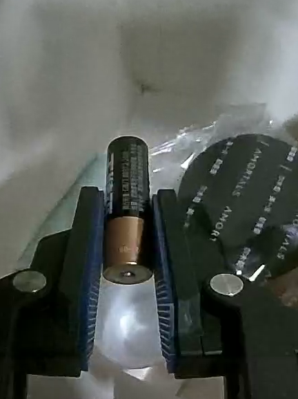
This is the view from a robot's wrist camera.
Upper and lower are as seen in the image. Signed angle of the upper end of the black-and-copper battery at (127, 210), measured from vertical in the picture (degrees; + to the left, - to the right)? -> 0
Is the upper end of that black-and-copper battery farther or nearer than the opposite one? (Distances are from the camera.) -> farther
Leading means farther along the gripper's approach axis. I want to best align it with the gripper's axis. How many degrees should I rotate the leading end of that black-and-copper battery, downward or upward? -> turn it downward by 27°
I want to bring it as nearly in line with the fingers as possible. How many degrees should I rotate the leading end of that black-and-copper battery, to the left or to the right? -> turn it to the left by 1°
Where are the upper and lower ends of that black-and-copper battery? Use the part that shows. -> (126, 136) and (127, 283)
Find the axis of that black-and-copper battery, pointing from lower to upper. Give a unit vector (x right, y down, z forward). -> (-0.04, -0.84, 0.55)
